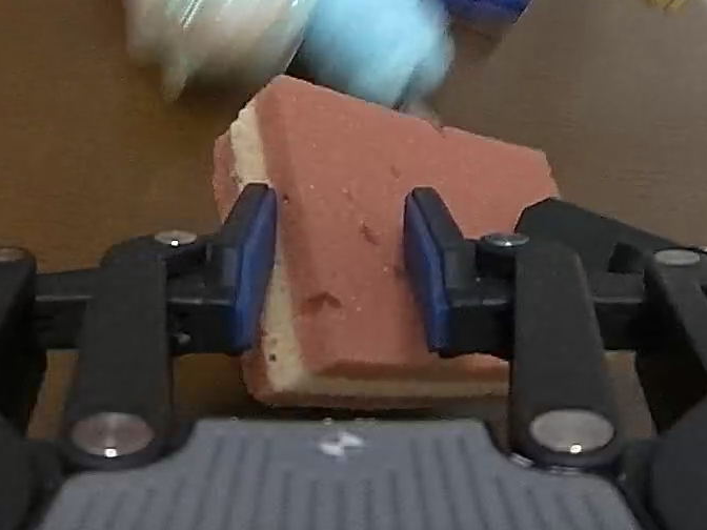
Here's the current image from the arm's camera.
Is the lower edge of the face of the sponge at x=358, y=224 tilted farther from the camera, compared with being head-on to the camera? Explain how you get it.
Normal (right, down, forward): (0.54, -0.50, -0.67)
Result: no
